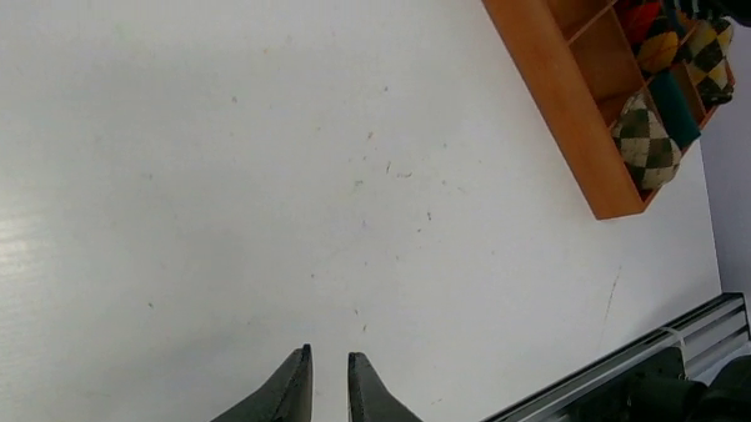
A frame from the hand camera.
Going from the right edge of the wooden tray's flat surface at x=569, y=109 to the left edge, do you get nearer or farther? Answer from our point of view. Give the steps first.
Normal (right, down, forward): x=-0.61, y=0.57, z=-0.55
Result: farther
